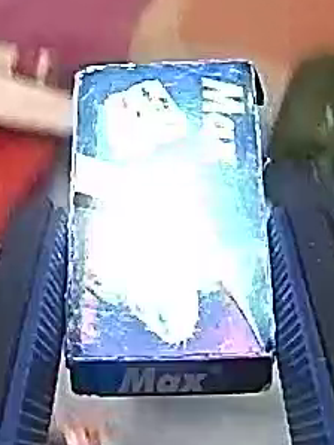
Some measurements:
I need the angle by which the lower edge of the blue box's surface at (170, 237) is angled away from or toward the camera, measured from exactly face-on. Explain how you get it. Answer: Normal (right, down, forward): (-0.04, -0.55, -0.83)
Result: 32° toward.
